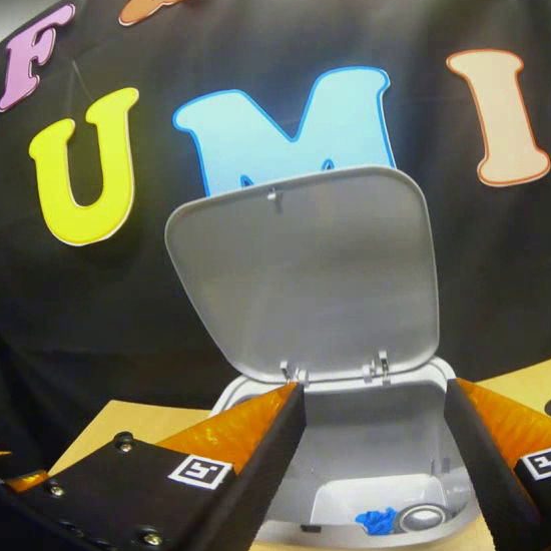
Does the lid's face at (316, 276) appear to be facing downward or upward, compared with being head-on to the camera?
Down
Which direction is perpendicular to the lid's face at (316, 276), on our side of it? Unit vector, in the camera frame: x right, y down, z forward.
[-0.19, 0.48, -0.85]
